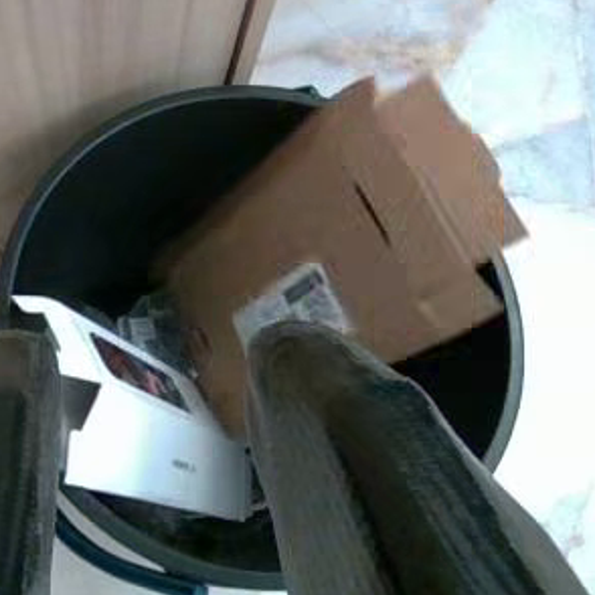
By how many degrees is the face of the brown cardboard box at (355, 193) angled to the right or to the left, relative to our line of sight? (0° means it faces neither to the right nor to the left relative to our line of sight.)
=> 32° left
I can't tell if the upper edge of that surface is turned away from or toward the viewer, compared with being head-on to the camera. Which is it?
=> toward
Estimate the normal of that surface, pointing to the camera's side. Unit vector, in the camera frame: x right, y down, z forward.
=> (-0.58, 0.30, -0.76)
